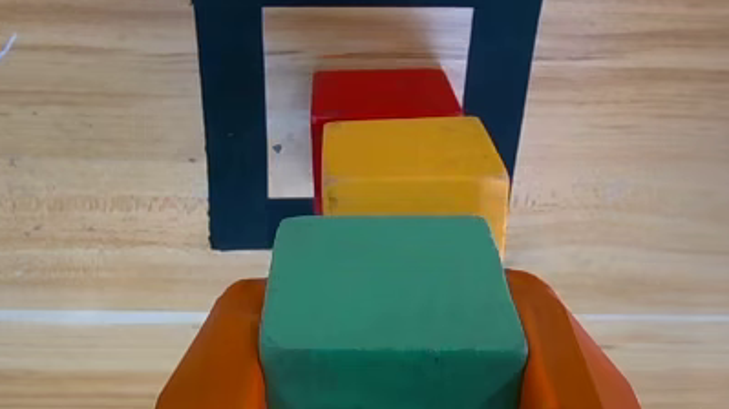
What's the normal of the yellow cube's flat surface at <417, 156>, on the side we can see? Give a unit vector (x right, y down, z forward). x=0.00, y=-0.87, z=-0.50
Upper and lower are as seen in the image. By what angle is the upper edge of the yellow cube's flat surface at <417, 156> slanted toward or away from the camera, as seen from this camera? away by 64°
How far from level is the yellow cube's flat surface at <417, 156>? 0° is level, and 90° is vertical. 87°
